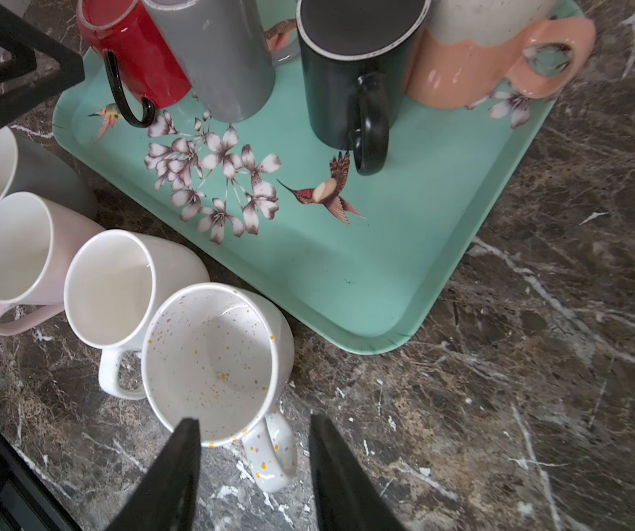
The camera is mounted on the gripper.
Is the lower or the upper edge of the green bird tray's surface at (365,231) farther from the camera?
Upper.
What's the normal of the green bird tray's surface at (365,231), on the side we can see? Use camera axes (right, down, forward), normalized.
x=-0.07, y=-0.15, z=-0.99
